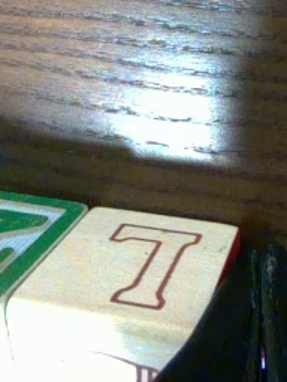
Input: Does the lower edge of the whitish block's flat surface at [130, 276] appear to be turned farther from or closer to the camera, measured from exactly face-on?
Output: Closer to the camera.
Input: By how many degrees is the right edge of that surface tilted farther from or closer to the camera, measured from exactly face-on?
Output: Closer to the camera by 7 deg.
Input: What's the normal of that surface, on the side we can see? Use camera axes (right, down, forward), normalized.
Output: x=-0.05, y=-0.83, z=-0.55
